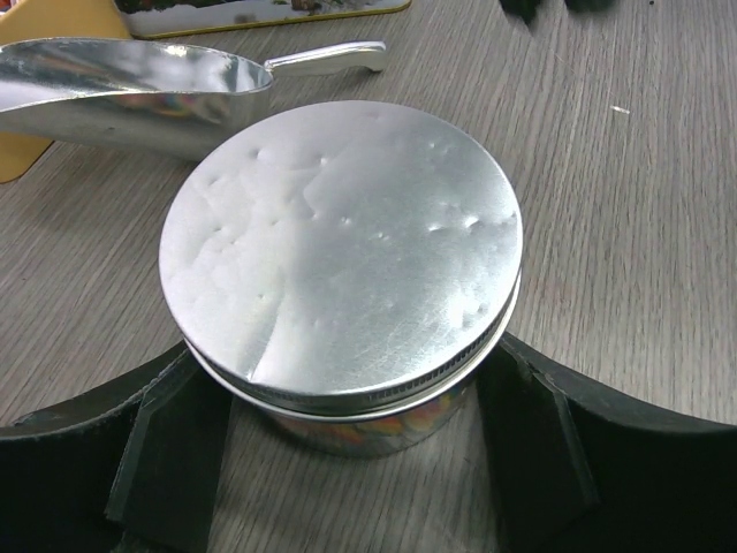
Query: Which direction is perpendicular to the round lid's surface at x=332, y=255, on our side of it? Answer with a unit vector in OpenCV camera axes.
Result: [-0.06, -0.51, -0.86]
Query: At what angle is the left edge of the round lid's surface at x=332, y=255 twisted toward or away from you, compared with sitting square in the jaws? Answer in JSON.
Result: {"direction": "away", "degrees": 4}
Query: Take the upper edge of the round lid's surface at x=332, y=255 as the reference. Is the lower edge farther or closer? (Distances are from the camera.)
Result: Closer.
